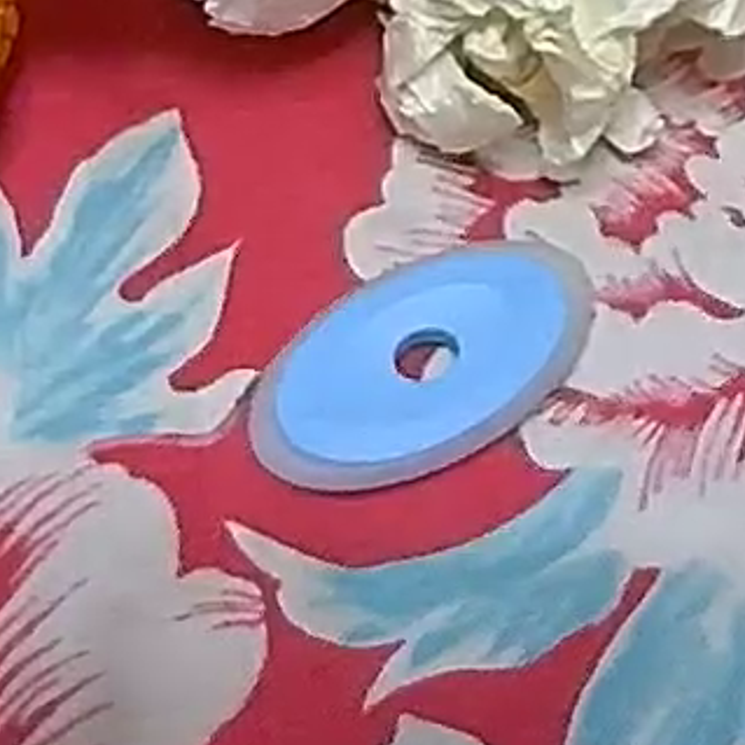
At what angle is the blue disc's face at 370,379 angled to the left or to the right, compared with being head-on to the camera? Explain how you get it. Normal (right, down, forward): x=-0.01, y=-0.47, z=-0.88
Result: Left by 1°
